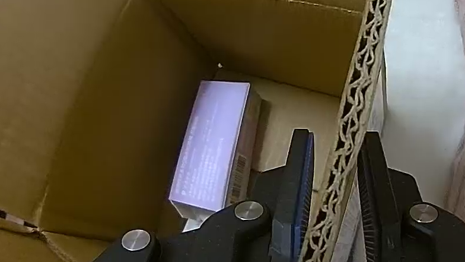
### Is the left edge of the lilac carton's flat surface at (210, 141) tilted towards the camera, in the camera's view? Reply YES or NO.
NO

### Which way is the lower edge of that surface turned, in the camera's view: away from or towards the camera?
towards the camera

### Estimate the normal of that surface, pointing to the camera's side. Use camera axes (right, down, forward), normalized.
(-0.37, -0.28, -0.88)

